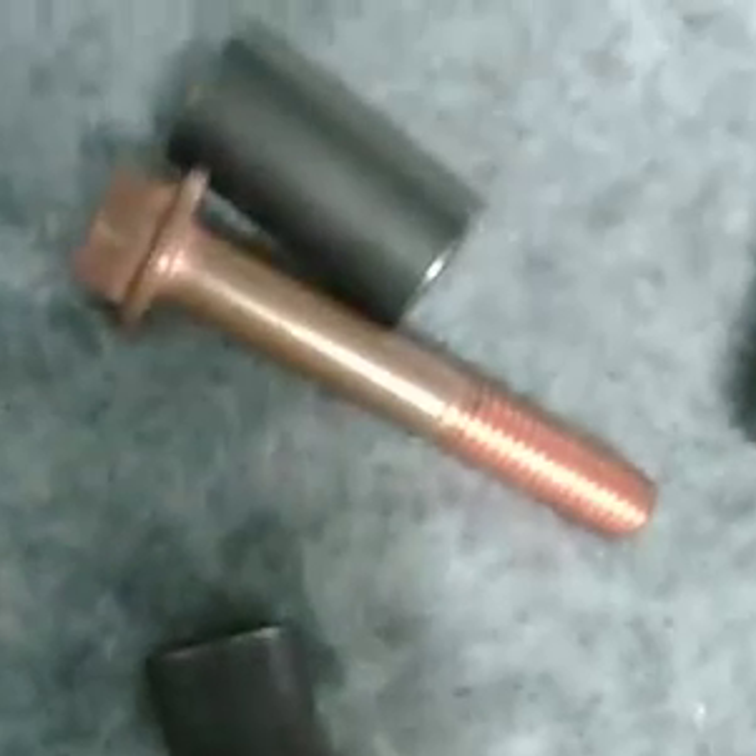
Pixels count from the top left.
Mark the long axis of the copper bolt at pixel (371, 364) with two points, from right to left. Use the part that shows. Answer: (652, 512) and (94, 216)
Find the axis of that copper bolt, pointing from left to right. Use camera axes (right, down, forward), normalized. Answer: (0.84, 0.45, 0.30)
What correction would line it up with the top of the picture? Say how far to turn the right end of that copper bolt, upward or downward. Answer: Turn it 28 degrees upward.
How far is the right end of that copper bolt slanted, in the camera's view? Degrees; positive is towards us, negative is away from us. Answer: -18
